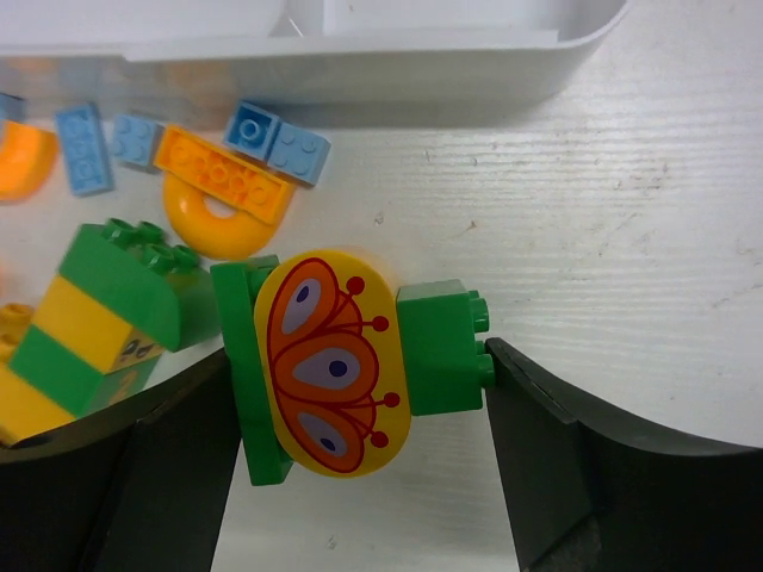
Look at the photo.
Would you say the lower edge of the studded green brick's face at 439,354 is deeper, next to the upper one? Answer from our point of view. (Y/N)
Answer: Y
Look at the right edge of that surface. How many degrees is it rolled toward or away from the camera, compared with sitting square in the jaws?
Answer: 4 degrees toward
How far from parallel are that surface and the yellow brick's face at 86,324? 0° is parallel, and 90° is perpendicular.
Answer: 5 degrees
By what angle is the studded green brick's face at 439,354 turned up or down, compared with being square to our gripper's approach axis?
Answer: 42 degrees up
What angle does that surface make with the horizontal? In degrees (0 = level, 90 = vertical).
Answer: 4 degrees
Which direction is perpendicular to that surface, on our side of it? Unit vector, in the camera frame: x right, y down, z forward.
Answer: [-0.07, 0.13, -0.99]
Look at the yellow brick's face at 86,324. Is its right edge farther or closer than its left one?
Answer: Closer
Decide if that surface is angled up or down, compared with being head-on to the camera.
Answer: Down
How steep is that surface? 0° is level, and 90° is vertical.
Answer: 1 degree
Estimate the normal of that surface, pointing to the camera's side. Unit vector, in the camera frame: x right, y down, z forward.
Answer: [-0.13, 0.08, -0.99]
